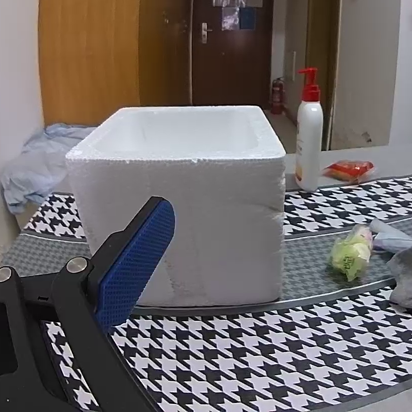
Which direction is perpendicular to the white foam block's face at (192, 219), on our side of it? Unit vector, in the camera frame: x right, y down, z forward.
[0.08, 0.50, -0.86]
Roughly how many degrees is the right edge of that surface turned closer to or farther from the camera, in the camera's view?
3 degrees farther
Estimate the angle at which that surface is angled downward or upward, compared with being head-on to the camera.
32 degrees down
